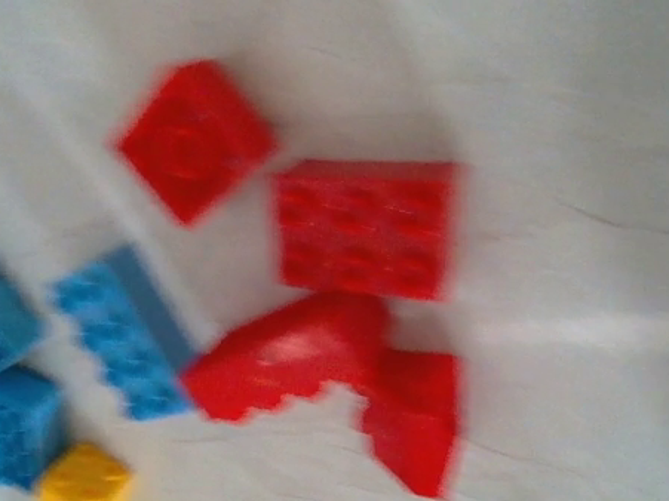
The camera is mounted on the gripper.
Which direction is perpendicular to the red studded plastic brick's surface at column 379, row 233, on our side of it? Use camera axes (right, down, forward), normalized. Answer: [-0.33, 0.30, -0.89]
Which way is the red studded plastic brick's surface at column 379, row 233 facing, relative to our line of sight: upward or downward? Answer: downward
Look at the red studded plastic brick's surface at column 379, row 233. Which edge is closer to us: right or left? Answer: the right edge
